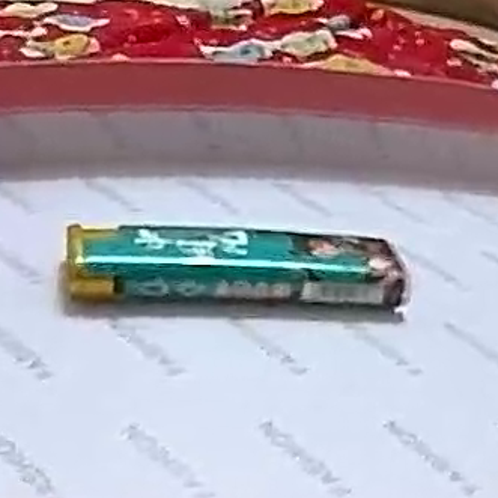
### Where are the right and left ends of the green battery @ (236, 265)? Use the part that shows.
(407, 279) and (64, 259)

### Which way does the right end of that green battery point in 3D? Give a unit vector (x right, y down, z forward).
x=0.98, y=0.06, z=0.17

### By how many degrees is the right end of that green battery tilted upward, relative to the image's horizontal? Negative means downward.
-3

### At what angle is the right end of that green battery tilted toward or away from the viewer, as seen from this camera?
10 deg away

